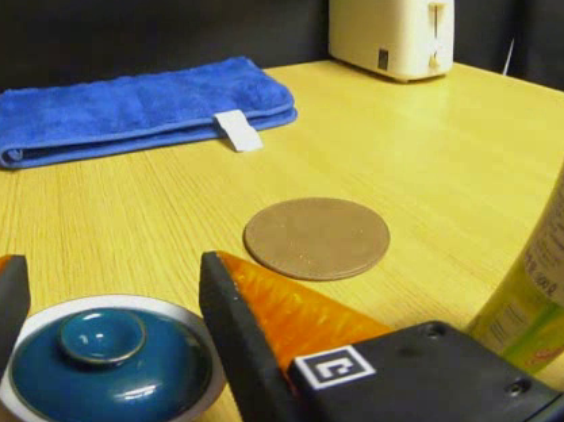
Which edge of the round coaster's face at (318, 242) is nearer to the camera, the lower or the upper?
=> The lower edge
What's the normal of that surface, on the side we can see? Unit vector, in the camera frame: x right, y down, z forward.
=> [0.05, -0.82, -0.57]
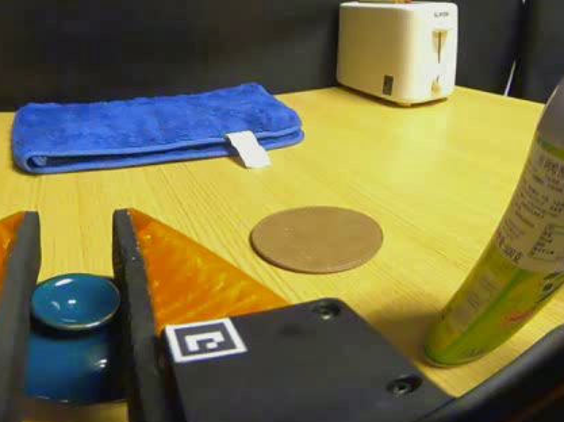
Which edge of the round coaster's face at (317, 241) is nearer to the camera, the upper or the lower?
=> The lower edge
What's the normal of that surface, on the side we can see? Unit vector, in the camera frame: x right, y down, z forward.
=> [0.07, -0.86, -0.50]
